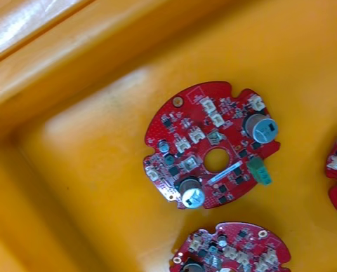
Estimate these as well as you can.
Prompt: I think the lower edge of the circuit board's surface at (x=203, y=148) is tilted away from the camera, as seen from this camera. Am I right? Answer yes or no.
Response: yes

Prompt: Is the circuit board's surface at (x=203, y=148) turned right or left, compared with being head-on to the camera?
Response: right

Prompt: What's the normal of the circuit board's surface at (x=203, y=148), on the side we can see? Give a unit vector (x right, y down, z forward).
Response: x=0.12, y=0.30, z=-0.95

